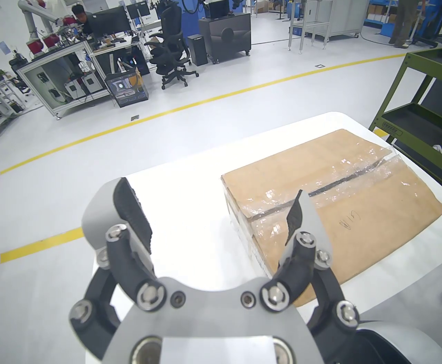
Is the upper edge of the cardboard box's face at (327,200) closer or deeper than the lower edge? Deeper
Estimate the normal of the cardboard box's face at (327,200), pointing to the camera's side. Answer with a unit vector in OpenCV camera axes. (-0.16, -0.63, -0.76)
